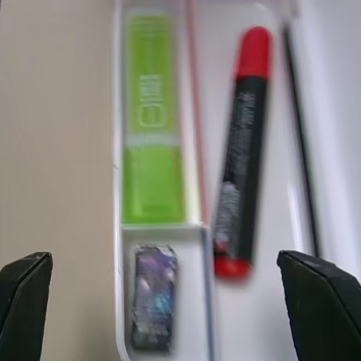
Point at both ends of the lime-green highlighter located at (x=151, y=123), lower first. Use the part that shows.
(x=155, y=222) and (x=148, y=11)

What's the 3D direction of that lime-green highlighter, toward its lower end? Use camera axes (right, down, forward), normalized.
(0.05, 0.92, -0.38)

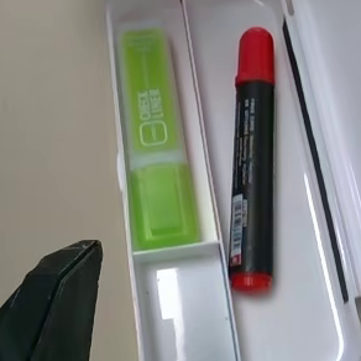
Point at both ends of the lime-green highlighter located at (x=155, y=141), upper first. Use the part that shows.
(x=142, y=27) and (x=167, y=247)

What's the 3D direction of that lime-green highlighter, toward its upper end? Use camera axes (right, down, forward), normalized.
(-0.12, -0.92, 0.38)

